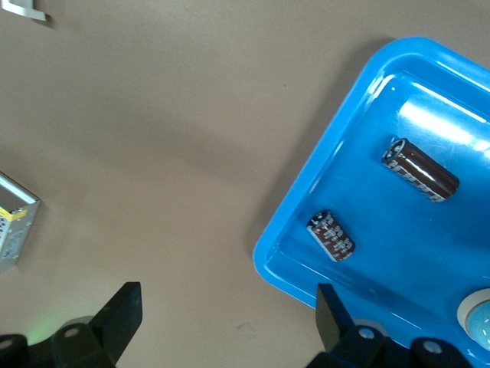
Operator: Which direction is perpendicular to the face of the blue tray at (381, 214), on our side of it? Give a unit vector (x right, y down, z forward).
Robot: [-0.18, 0.31, -0.94]
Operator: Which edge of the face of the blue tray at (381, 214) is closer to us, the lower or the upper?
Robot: upper
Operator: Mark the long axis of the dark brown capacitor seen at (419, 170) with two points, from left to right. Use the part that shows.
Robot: (390, 146) and (450, 196)
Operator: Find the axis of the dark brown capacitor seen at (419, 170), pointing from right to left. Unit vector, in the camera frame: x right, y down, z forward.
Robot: [-0.78, -0.62, -0.03]
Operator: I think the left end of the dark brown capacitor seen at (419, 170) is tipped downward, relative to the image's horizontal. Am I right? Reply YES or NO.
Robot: NO
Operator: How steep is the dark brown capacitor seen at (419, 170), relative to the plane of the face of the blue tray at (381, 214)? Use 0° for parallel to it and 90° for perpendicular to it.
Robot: 1 degree
